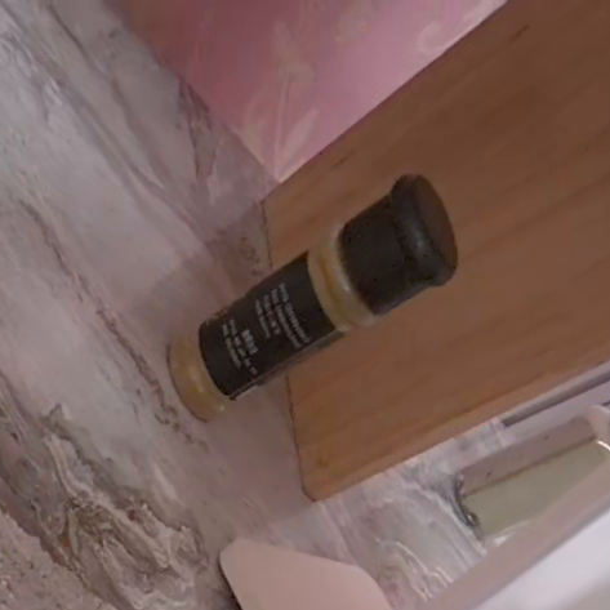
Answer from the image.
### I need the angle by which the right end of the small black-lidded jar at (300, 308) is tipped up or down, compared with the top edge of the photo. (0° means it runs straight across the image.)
34 degrees up

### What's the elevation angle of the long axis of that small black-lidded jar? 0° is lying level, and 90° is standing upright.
88 degrees

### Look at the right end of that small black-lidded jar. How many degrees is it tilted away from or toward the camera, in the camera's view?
19 degrees toward

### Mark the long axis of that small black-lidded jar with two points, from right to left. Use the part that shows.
(446, 212) and (177, 390)

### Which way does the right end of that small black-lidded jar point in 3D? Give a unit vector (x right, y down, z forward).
x=0.83, y=-0.47, z=-0.31

